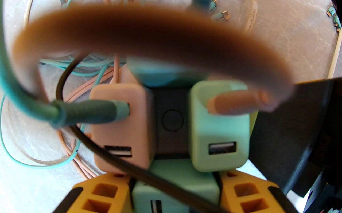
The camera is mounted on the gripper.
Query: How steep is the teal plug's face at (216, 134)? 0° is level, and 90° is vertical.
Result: 1 degree
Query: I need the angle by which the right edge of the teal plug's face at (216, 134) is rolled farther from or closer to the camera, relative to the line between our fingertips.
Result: 4 degrees closer
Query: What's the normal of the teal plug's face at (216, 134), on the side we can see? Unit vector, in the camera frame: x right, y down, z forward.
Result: [-0.01, 0.03, -1.00]
